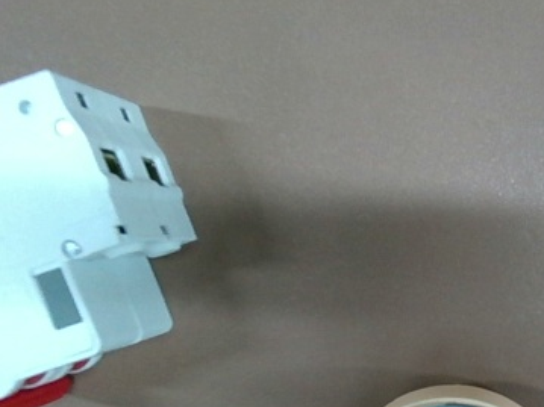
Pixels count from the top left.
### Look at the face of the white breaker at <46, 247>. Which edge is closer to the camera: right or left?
Right.

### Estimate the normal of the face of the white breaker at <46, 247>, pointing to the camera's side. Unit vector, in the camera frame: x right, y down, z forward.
(-0.30, -0.04, -0.95)

